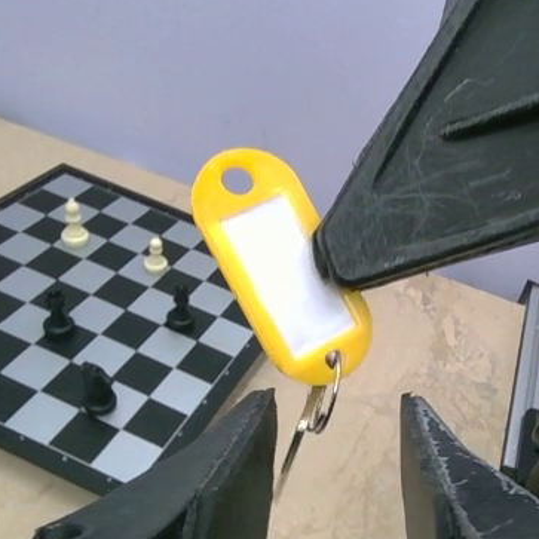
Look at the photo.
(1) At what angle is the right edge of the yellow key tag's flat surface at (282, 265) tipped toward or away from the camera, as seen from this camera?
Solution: 7° away.
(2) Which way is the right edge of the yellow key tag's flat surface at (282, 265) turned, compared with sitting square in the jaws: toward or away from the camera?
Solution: Away.
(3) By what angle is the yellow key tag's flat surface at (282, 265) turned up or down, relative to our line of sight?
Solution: 14° up.
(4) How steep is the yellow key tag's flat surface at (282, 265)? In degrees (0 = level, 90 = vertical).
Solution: 37°.
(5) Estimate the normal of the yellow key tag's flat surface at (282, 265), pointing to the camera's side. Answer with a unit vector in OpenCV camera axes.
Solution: [0.10, -0.24, -0.97]
